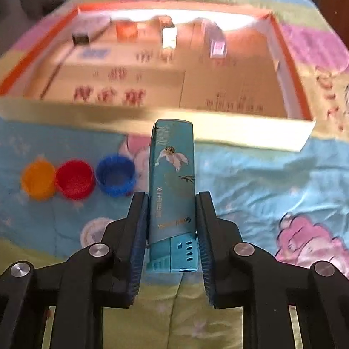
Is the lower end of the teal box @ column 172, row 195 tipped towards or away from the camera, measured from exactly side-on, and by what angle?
towards the camera by 23 degrees
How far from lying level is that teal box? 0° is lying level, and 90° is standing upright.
6 degrees
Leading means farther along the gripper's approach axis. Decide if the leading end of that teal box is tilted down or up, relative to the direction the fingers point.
up
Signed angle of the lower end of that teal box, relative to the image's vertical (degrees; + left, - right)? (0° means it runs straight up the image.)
-2
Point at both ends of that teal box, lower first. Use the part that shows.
column 174, row 271 and column 169, row 119
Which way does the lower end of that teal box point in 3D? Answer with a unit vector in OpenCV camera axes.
(0.03, 0.90, -0.43)
